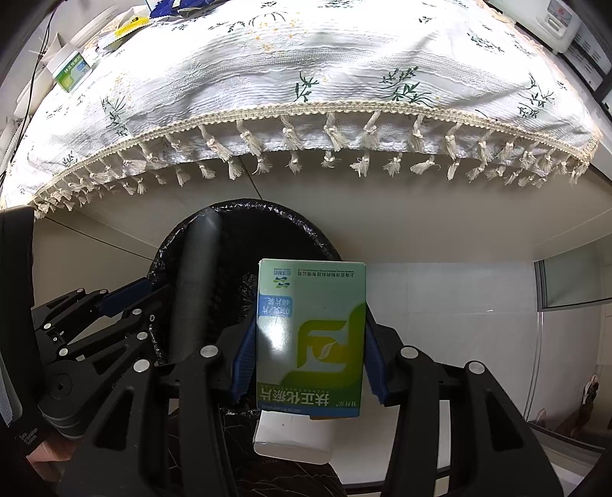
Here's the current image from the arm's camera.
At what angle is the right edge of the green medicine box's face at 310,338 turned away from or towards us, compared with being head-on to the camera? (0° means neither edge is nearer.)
4 degrees towards us
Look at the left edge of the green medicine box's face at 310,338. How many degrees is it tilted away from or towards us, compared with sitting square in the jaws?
4 degrees away from us
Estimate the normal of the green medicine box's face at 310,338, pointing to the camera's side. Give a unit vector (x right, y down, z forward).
(-0.08, -0.23, -0.97)
